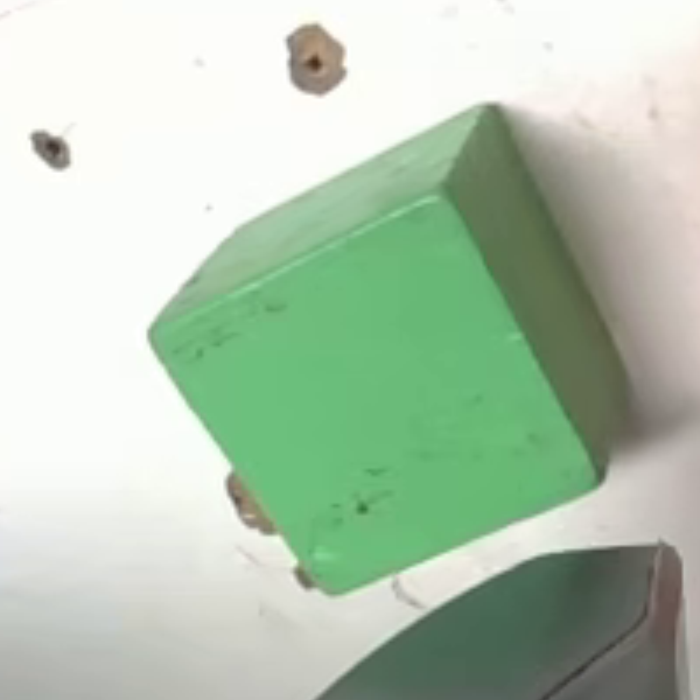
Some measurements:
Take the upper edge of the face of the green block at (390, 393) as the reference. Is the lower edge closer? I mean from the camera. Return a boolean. False
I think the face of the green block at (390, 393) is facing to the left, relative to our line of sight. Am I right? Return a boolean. True
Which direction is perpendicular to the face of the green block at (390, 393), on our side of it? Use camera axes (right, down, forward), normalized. (-0.20, 0.38, -0.90)
